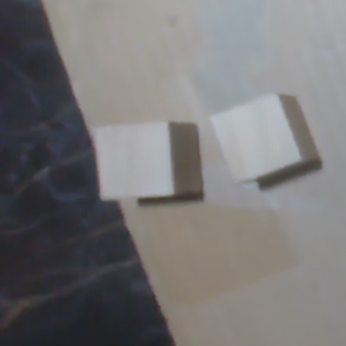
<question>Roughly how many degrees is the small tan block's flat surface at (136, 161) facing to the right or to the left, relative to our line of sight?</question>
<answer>left by 26 degrees</answer>
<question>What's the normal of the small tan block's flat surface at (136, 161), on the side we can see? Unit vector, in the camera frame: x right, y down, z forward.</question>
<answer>x=-0.40, y=0.03, z=-0.91</answer>
